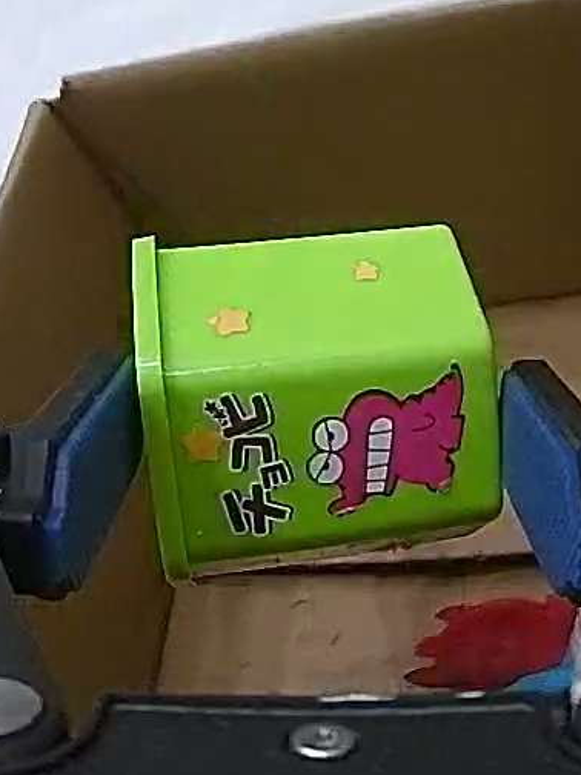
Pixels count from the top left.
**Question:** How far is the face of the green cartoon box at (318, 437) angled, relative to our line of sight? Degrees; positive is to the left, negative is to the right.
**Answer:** -8

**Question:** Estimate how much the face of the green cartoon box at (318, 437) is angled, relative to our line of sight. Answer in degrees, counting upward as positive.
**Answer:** -22

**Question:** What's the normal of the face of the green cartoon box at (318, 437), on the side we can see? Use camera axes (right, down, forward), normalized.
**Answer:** x=0.10, y=0.33, z=-0.94

